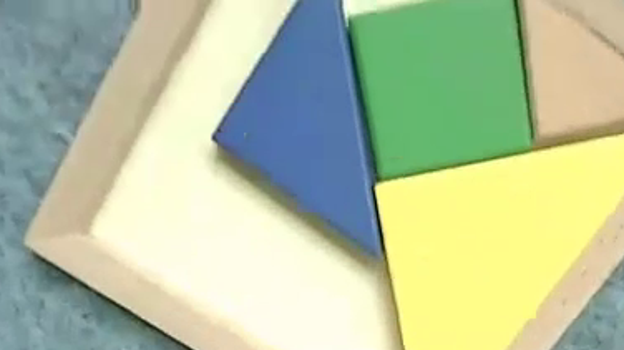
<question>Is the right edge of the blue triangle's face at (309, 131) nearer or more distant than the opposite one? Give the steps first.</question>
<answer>Normal (right, down, forward): (-0.14, 0.02, -0.99)
Result: nearer</answer>
